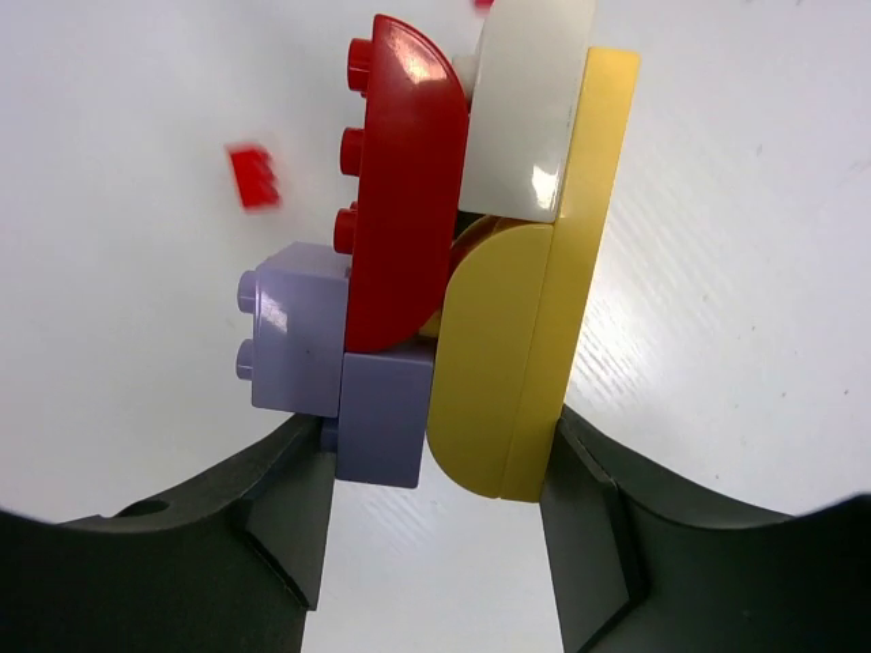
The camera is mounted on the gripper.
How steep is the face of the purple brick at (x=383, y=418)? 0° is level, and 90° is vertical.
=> 8 deg
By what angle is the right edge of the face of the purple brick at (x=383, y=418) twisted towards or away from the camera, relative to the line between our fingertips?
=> towards by 1 deg
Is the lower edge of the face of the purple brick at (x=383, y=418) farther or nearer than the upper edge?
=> farther
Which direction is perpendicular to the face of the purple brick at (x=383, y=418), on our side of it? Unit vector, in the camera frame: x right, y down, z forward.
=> [-0.03, 0.32, -0.95]
